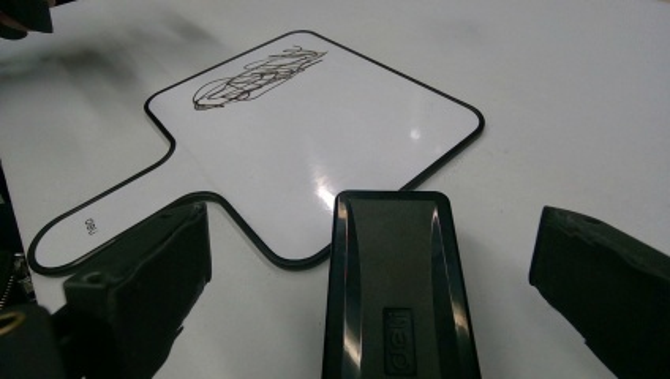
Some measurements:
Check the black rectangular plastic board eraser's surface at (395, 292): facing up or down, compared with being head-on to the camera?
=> up
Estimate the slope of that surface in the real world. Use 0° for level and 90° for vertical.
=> 1 degree
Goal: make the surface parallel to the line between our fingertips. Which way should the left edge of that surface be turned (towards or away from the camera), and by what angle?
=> turn it 5 degrees towards the camera
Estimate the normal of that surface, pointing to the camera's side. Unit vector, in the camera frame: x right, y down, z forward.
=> [-0.09, -0.63, -0.77]
